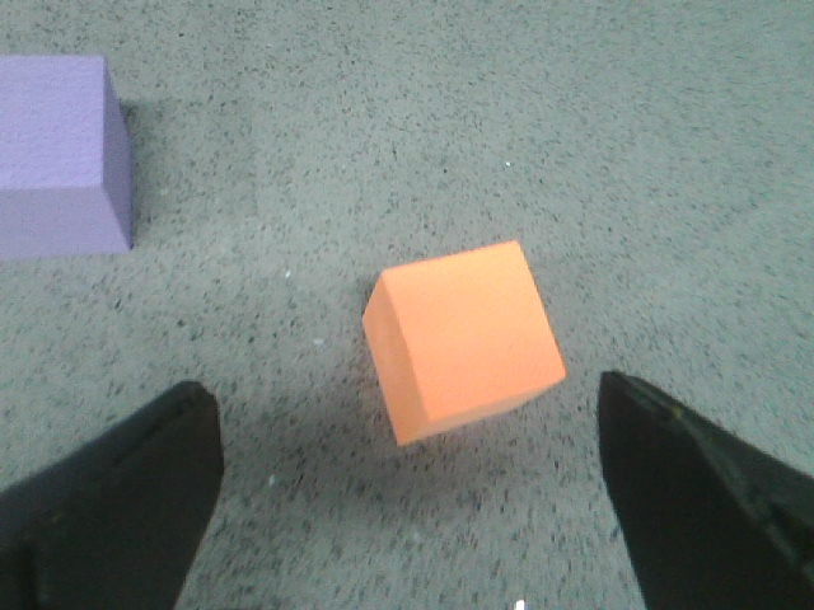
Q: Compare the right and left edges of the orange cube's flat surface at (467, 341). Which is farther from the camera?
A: Right
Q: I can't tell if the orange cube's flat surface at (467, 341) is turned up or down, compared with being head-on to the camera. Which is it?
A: Up
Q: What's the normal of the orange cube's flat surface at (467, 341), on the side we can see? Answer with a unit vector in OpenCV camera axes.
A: (0.19, -0.33, -0.93)
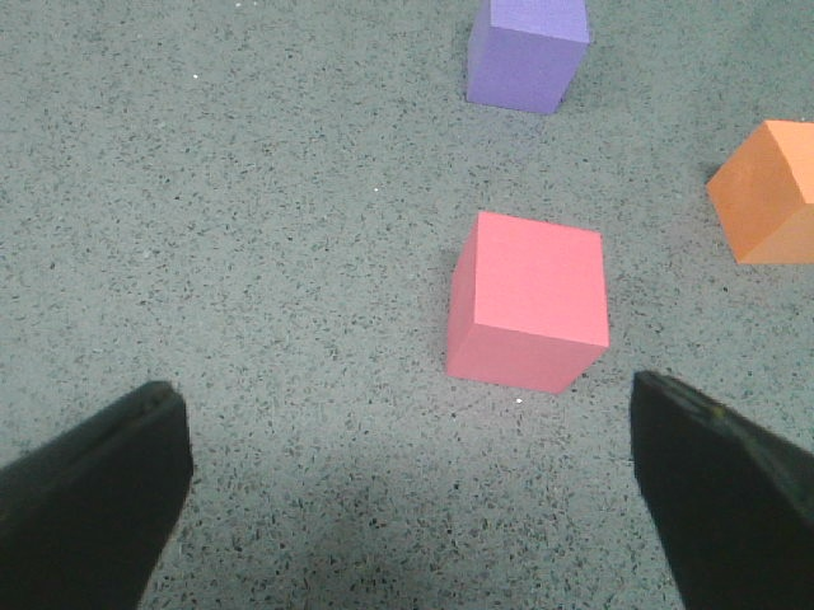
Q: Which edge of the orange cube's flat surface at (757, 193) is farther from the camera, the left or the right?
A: Left
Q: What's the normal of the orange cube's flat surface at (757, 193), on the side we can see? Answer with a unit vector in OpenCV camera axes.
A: (-0.98, 0.04, -0.18)
